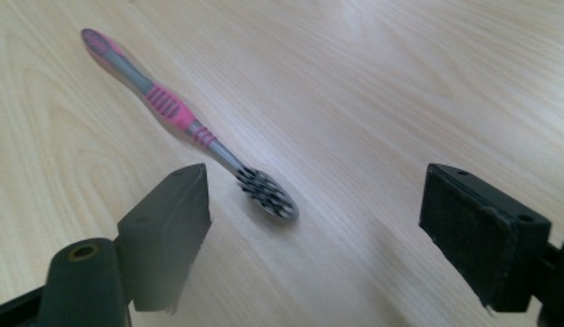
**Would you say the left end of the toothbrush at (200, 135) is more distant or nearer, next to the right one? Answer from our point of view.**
more distant

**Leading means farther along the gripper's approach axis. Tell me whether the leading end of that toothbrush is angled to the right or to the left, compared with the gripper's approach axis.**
left

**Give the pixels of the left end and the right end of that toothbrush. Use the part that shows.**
(81, 31) and (295, 218)

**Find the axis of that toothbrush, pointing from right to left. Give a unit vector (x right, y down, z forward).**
[-0.74, -0.60, 0.31]

